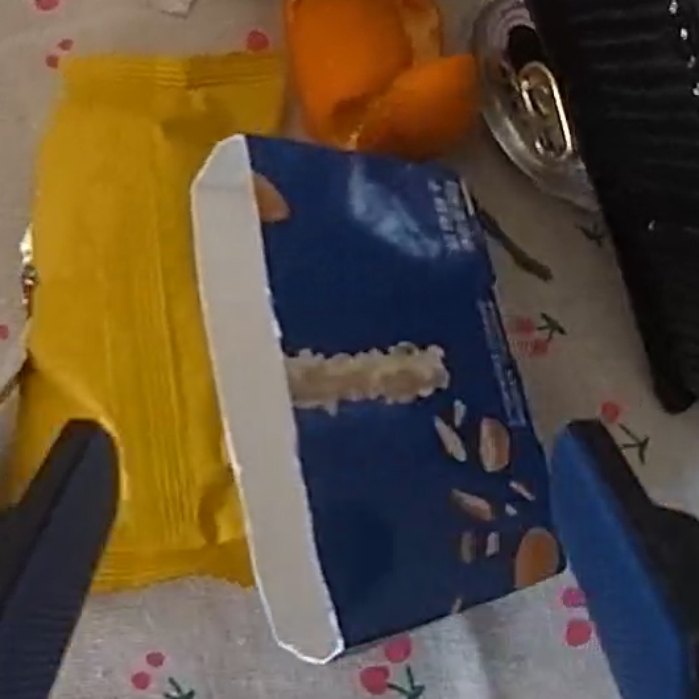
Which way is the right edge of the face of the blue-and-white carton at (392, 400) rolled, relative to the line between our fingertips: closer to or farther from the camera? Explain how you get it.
Normal (right, down, forward): [0.54, -0.25, -0.80]
Line between the fingertips: [1.00, 0.00, 0.03]
Result: farther from the camera

